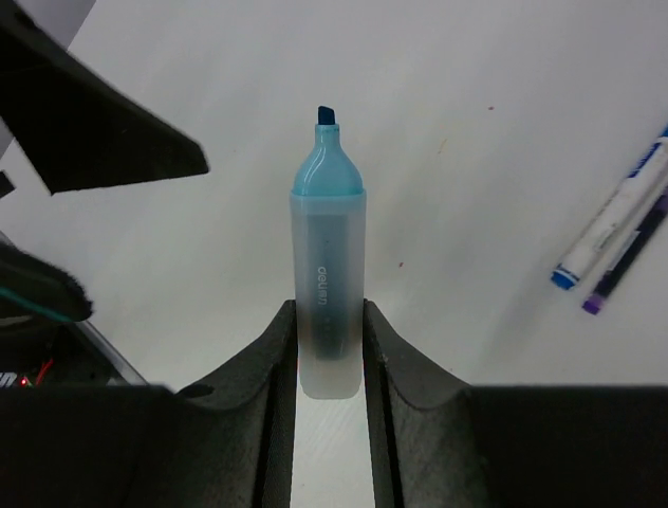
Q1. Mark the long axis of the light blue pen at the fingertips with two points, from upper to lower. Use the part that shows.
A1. (326, 107) and (332, 398)

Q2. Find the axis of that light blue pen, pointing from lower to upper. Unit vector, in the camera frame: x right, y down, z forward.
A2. (-0.02, -0.94, -0.33)

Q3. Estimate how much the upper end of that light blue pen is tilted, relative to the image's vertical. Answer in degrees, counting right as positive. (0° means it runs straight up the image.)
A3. -1

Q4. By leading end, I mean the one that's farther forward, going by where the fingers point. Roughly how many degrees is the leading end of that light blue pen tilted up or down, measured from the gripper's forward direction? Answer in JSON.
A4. {"direction": "up", "degrees": 60}

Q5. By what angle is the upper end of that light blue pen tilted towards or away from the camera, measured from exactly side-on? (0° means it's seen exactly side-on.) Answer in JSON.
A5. {"direction": "towards", "degrees": 22}

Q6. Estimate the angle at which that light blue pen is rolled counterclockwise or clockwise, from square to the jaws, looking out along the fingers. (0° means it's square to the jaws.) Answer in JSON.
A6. {"direction": "counterclockwise", "degrees": 1}

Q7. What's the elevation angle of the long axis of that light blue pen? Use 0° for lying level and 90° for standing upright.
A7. 31 degrees

